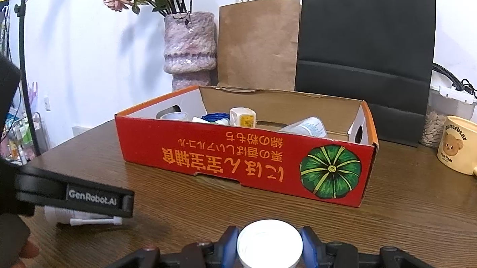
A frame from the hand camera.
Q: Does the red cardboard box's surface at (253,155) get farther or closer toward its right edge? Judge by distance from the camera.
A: closer
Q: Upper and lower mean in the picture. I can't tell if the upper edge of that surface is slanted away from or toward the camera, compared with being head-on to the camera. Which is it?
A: toward the camera
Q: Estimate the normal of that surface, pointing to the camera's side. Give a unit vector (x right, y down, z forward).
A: [-0.40, 0.37, -0.84]
